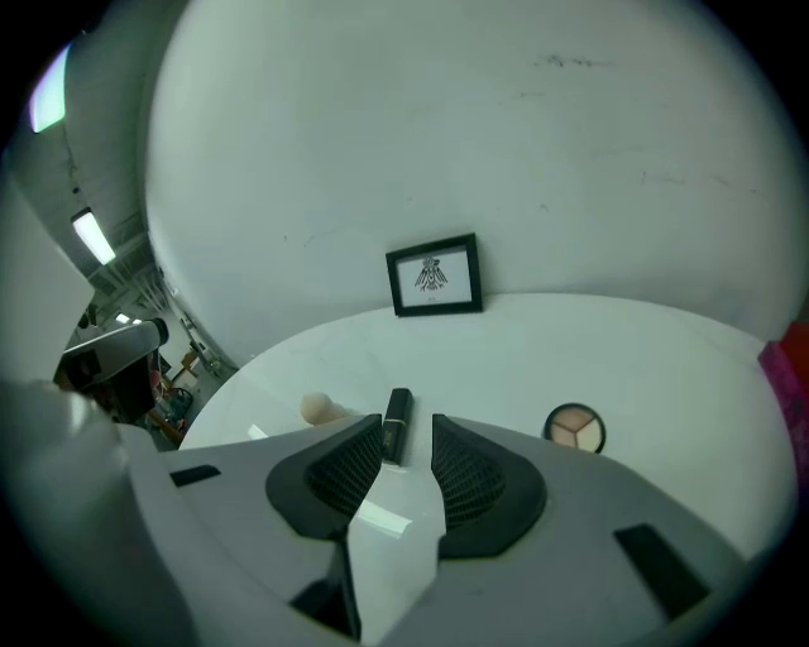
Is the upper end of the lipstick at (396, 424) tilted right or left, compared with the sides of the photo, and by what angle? 10° right
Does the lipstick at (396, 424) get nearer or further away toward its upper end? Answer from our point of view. further away
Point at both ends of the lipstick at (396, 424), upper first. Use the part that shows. (403, 388) and (389, 463)
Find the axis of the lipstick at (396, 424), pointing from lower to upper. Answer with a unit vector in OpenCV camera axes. (0.14, -0.62, 0.77)
